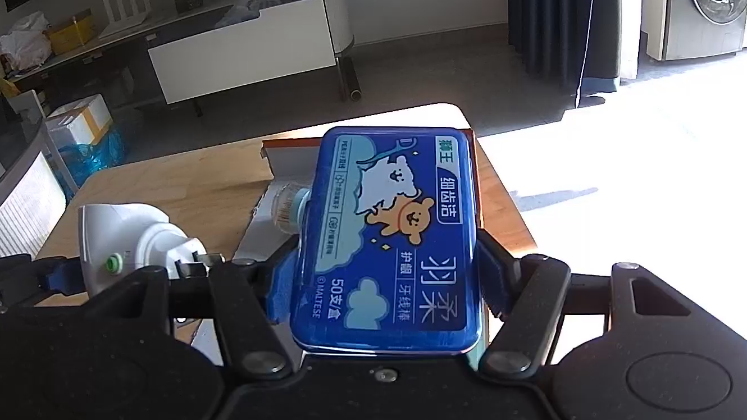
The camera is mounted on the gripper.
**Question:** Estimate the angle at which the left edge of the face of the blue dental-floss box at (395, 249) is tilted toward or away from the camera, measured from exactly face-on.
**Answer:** 3 degrees away

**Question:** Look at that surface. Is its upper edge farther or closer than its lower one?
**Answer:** farther

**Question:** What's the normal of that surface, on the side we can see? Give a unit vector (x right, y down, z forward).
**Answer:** [-0.09, -0.51, -0.86]

